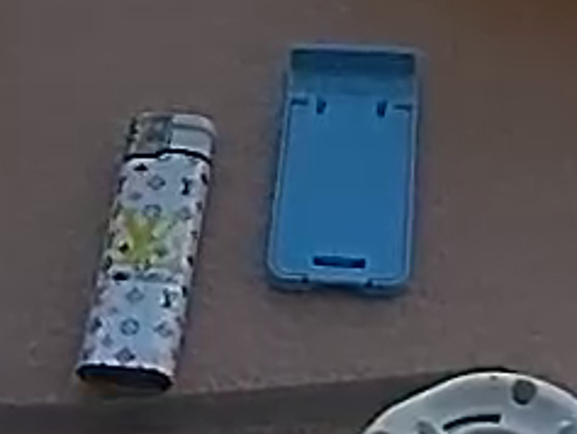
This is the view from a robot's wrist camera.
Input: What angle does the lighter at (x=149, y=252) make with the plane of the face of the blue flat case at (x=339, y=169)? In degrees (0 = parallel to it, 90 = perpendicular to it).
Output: 0°
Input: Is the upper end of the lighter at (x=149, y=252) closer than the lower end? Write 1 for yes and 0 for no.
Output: 0
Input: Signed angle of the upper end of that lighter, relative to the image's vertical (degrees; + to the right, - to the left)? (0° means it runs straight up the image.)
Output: 11
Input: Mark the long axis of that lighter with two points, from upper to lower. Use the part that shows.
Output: (x=175, y=110) and (x=122, y=394)
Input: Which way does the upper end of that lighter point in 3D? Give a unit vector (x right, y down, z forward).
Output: x=0.09, y=-0.79, z=0.61
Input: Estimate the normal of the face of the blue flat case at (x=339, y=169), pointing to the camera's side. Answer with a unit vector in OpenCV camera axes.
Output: x=0.00, y=-0.61, z=-0.79
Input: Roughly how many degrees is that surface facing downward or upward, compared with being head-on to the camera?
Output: 39° upward
